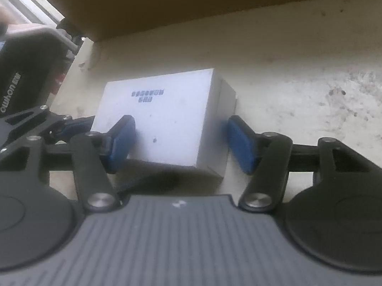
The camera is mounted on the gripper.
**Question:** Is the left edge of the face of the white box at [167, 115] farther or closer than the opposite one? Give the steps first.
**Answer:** Normal (right, down, forward): [-0.49, -0.27, -0.83]
Result: Farther.

